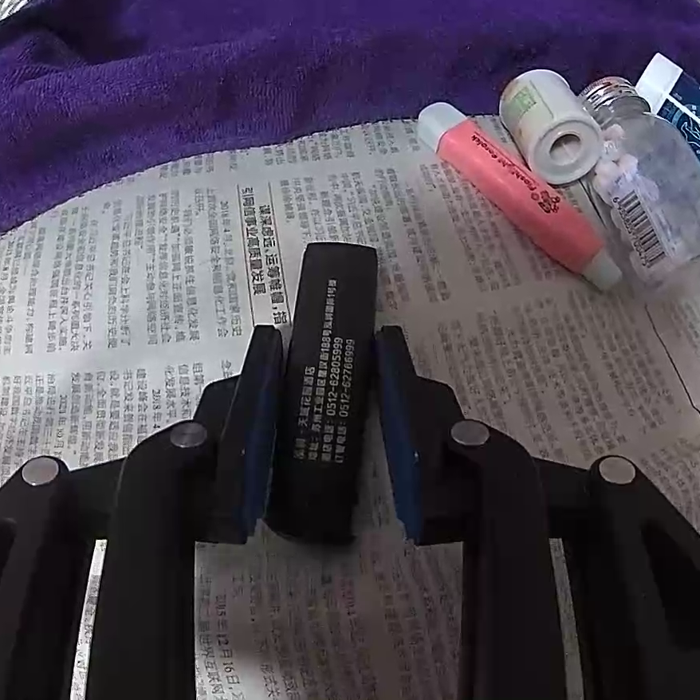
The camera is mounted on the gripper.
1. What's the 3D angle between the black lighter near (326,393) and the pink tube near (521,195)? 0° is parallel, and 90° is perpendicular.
44°
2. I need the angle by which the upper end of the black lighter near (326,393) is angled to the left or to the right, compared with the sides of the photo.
6° right
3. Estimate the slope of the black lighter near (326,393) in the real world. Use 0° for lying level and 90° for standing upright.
1°
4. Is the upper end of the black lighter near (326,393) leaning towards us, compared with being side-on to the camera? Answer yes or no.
no
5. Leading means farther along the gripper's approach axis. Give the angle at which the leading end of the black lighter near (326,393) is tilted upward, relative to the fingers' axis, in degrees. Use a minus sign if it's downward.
40
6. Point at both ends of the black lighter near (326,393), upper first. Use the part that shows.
(342,242) and (310,543)
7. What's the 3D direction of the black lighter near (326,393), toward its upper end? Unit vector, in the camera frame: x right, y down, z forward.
[0.08, -0.94, 0.33]
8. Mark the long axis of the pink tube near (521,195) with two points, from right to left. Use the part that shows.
(614,285) and (422,110)
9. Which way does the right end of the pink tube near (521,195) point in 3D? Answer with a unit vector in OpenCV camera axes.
[0.63, 0.75, -0.20]
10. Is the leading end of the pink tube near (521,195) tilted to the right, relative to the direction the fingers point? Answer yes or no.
no
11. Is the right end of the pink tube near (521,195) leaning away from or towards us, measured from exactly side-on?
towards
